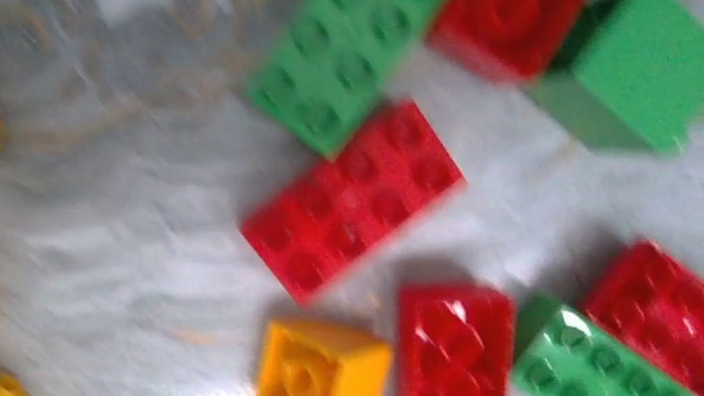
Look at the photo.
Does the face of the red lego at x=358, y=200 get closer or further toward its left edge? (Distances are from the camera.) closer
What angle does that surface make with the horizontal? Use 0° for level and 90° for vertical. 1 degree
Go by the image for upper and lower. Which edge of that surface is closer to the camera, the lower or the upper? upper
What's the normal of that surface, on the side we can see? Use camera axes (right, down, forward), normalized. x=0.23, y=0.14, z=-0.96
